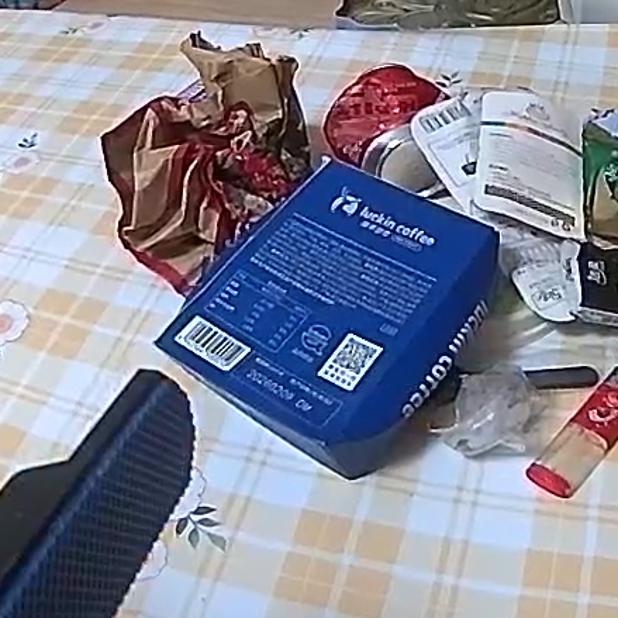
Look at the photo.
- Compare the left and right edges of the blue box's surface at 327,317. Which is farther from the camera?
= the left edge
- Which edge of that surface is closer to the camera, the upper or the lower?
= the lower edge
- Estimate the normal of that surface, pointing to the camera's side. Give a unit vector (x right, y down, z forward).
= [-0.21, -0.58, -0.79]
